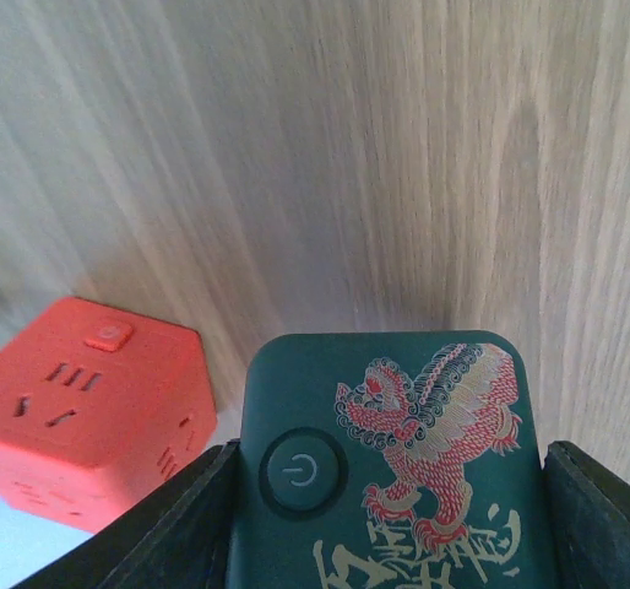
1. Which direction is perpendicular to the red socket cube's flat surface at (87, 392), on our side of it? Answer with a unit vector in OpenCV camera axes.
[0.04, -0.71, -0.70]
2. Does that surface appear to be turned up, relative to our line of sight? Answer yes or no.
yes
